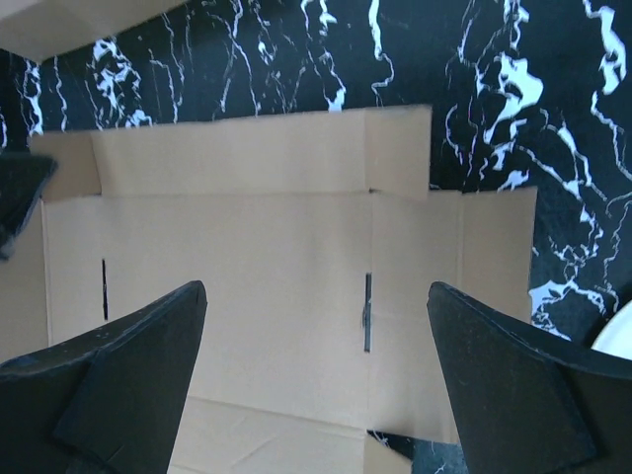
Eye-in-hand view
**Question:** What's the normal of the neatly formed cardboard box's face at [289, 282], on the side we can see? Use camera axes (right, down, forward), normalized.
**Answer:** x=-0.33, y=0.02, z=-0.95

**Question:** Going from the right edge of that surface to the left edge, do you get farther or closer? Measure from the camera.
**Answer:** Farther.

